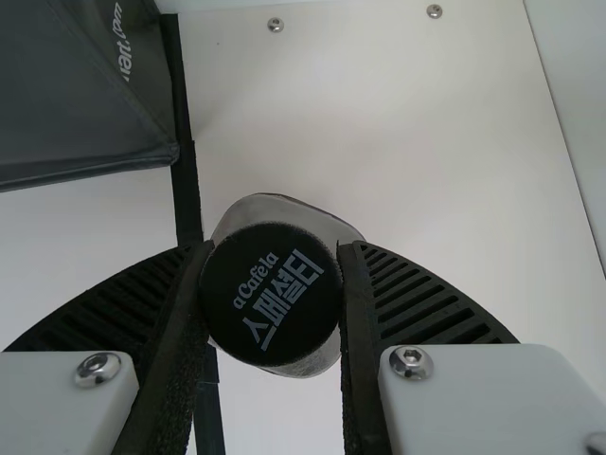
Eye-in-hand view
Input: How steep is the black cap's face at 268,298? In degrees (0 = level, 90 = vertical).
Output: 13 degrees.
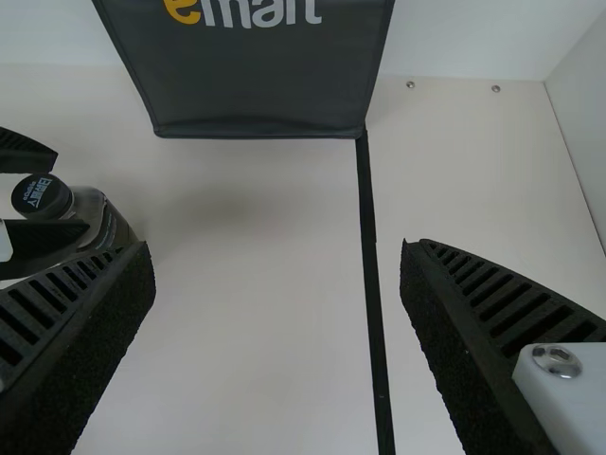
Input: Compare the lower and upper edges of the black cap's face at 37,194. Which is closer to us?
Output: The lower edge.
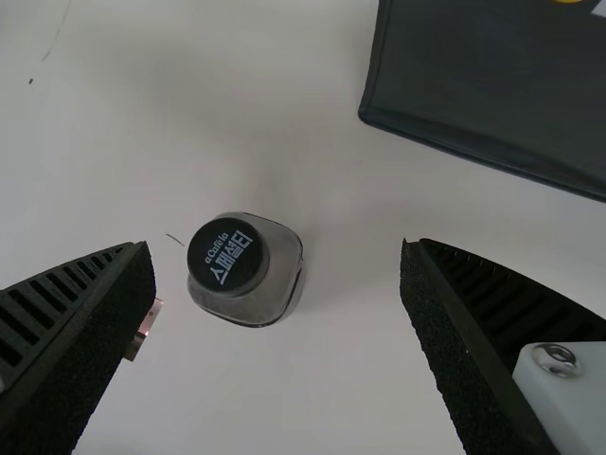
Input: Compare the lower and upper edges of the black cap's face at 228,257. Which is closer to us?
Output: The lower edge.
